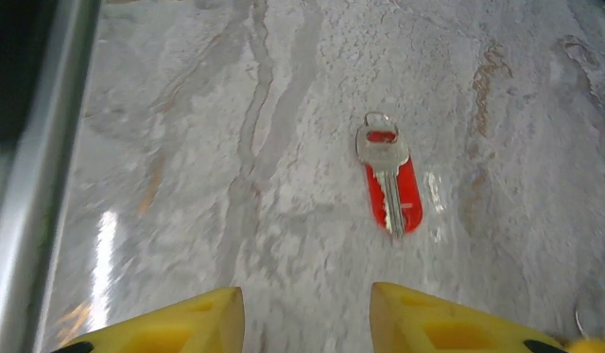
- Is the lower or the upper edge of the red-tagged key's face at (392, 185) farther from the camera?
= Upper.
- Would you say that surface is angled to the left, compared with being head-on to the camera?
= No.
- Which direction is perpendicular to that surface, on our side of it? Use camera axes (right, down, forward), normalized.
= x=0.14, y=-0.35, z=-0.93
